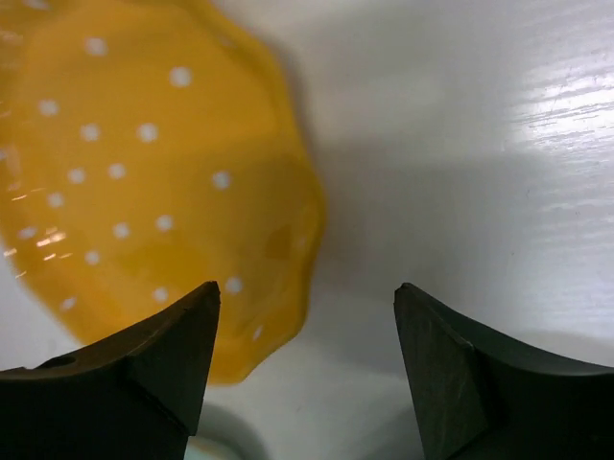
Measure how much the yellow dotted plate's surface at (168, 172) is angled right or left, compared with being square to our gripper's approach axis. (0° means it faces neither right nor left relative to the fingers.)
23° left

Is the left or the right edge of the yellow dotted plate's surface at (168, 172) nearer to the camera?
Right

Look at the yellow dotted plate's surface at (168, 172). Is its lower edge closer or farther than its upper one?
Farther

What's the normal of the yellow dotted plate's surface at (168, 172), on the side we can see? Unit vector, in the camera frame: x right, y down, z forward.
(-0.35, 0.30, -0.89)

